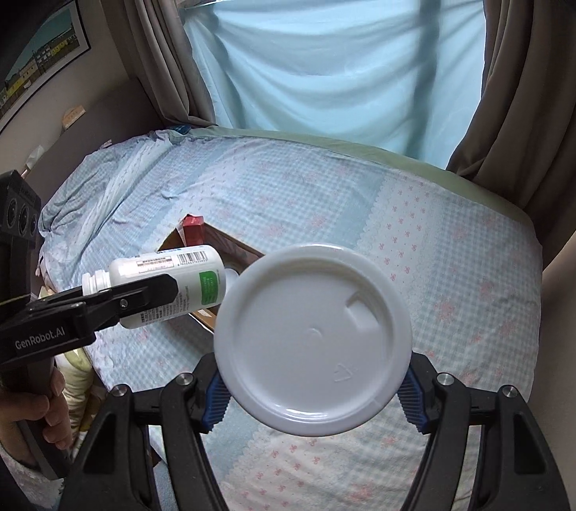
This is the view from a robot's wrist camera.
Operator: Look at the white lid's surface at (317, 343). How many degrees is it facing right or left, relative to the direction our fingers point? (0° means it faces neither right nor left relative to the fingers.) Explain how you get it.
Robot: Normal (right, down, forward): (-0.14, -0.31, -0.94)
Fingers: (0.10, -0.20, 0.98)
Result: 3° left
